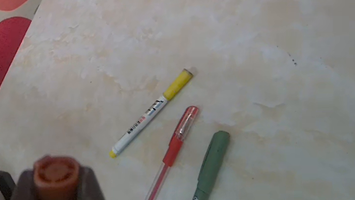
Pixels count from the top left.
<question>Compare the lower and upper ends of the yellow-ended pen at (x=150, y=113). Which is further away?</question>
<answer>The lower end.</answer>
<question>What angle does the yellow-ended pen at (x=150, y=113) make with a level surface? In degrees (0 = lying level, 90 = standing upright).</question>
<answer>0°.</answer>
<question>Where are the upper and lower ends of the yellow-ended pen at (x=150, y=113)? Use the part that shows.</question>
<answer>(x=190, y=71) and (x=110, y=156)</answer>
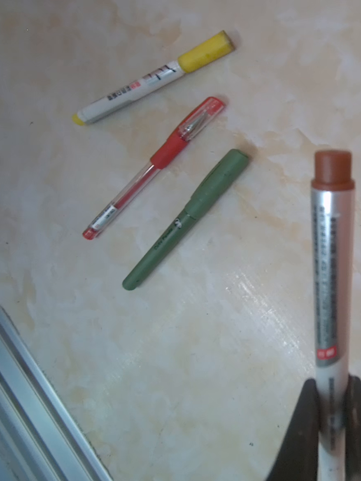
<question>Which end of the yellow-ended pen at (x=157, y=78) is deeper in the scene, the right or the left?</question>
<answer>The left end.</answer>
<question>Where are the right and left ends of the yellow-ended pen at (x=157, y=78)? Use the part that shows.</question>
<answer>(x=230, y=40) and (x=74, y=122)</answer>
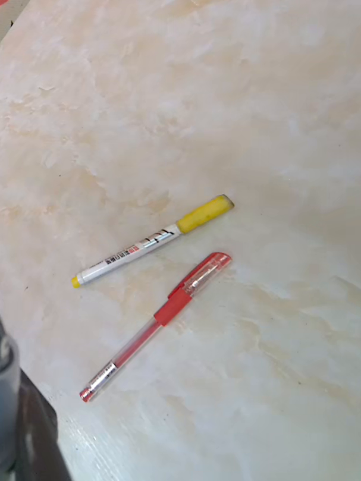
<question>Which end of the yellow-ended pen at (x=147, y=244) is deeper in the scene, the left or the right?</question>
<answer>The left end.</answer>
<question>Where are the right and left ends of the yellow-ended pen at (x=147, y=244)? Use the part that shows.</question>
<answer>(x=231, y=200) and (x=72, y=283)</answer>
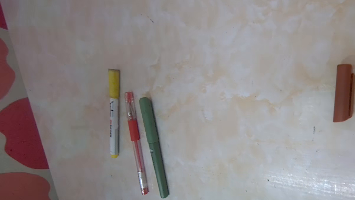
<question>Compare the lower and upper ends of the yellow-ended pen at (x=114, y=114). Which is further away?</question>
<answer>The lower end.</answer>
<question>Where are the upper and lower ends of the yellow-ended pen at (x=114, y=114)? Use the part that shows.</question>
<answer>(x=114, y=69) and (x=114, y=157)</answer>
